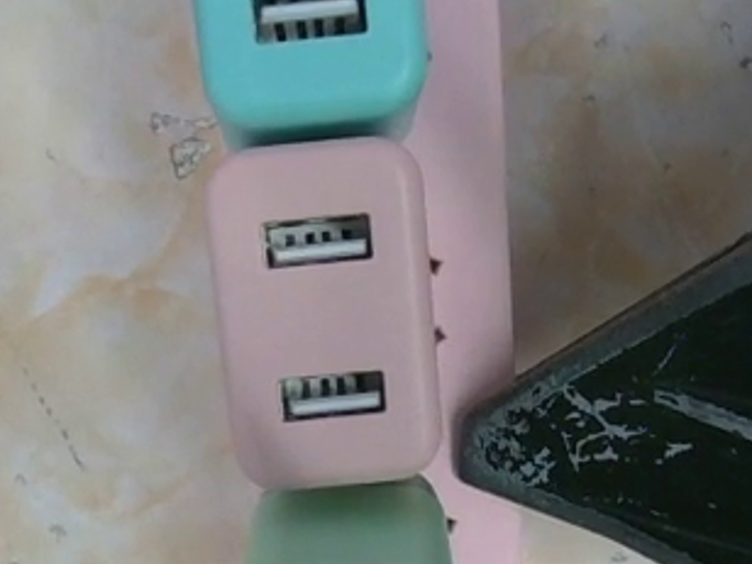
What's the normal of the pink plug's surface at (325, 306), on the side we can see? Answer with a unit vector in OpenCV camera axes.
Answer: (0.00, 0.05, -1.00)
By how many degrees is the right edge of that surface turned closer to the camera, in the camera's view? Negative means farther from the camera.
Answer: 3
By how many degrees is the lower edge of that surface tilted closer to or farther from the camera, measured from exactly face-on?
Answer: farther from the camera by 4 deg
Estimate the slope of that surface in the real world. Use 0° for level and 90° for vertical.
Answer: 4 deg
